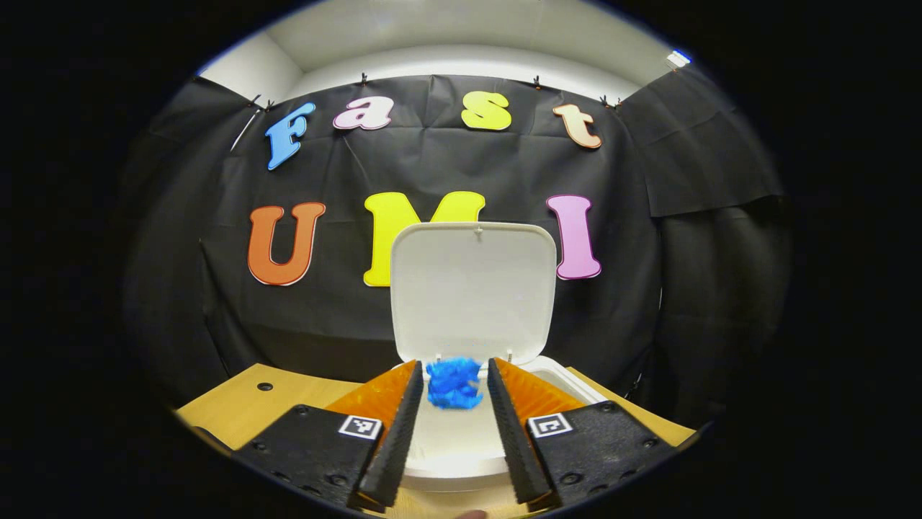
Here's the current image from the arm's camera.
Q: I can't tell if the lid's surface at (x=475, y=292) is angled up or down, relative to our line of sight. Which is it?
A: down
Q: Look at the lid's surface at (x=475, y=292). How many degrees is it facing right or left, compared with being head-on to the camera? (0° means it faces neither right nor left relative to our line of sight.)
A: right by 7 deg
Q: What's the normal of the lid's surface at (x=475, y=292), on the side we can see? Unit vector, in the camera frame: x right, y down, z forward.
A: [0.05, 0.10, -0.99]
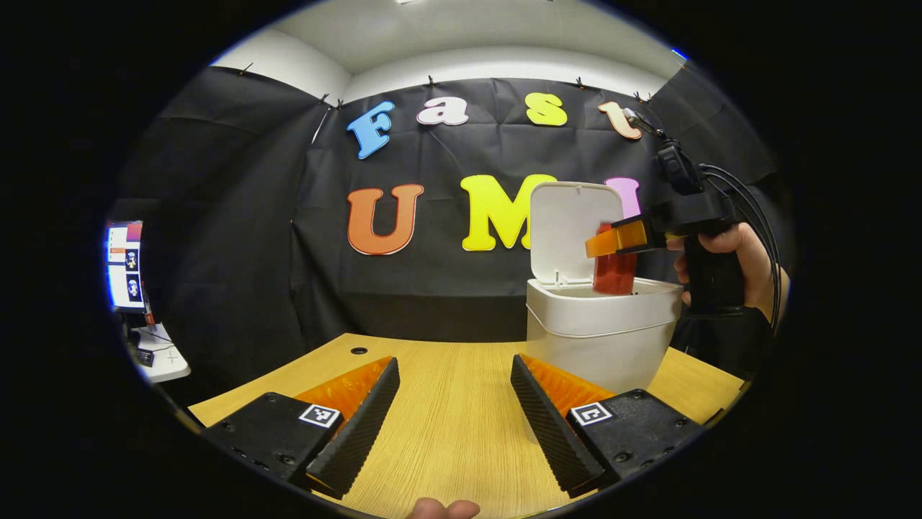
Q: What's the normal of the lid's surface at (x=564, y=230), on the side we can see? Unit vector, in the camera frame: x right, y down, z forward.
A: [-0.17, 0.14, -0.97]
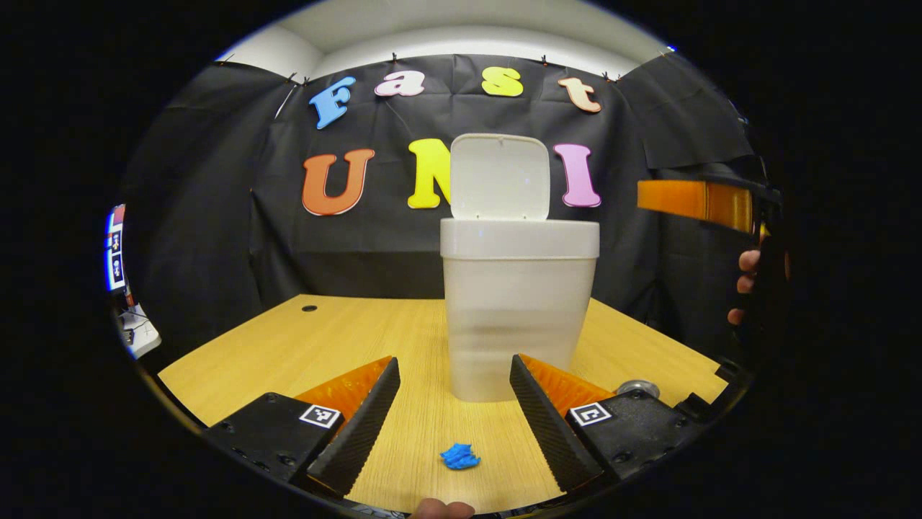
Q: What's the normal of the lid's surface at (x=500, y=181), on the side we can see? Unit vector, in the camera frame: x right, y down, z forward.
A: [-0.03, 0.28, -0.96]
